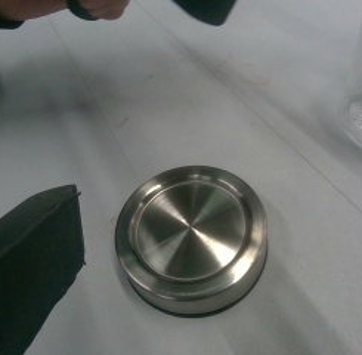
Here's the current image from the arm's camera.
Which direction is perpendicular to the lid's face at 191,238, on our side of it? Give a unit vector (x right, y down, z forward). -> x=-0.18, y=-0.60, z=-0.78
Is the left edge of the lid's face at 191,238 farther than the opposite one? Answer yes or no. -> yes
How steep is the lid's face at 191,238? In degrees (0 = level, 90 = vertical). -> 2°
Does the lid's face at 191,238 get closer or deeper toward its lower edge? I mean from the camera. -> closer
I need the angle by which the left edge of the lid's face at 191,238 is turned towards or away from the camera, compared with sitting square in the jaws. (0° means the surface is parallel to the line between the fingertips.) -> 7° away from the camera
